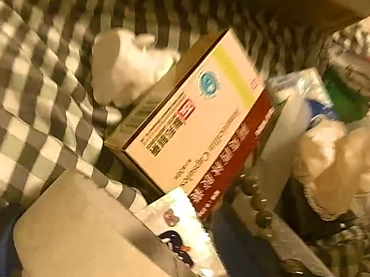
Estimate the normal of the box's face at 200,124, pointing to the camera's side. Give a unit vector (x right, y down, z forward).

[0.57, 0.04, -0.82]

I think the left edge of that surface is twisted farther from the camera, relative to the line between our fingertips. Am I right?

no

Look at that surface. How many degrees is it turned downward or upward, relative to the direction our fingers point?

up by 14 degrees

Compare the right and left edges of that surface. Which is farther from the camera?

right

